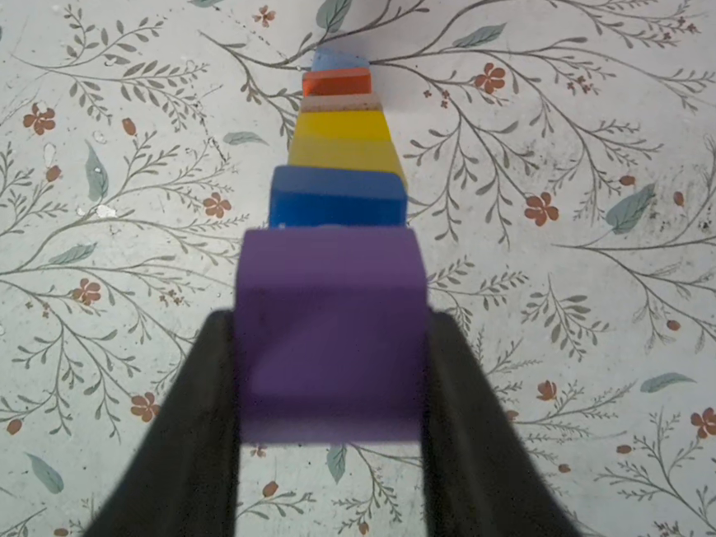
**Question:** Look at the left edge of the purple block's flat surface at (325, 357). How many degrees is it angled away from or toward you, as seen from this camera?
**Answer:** 0°

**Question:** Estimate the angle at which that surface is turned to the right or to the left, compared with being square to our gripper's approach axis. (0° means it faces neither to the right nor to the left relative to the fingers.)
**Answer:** 0°

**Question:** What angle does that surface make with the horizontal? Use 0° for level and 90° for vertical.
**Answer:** 5°

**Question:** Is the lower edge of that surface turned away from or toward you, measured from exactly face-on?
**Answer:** away

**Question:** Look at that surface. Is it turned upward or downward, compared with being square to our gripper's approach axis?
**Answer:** up

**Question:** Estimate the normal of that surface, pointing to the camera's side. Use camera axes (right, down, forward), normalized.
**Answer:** [0.06, 0.42, -0.91]

